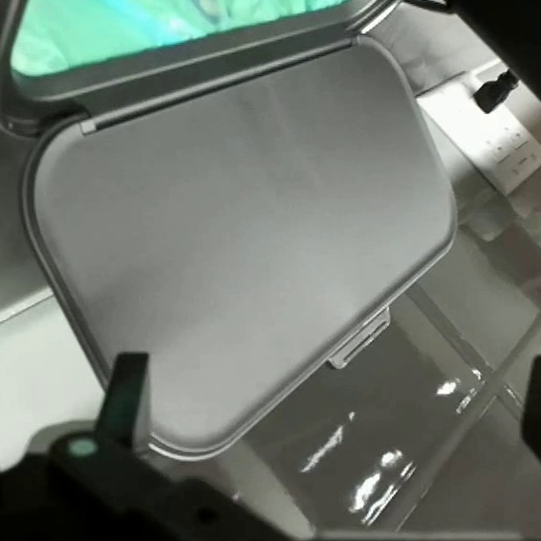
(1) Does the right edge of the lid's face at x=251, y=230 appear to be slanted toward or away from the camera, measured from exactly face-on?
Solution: away from the camera
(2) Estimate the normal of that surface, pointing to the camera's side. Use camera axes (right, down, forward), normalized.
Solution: [0.70, -0.24, -0.67]
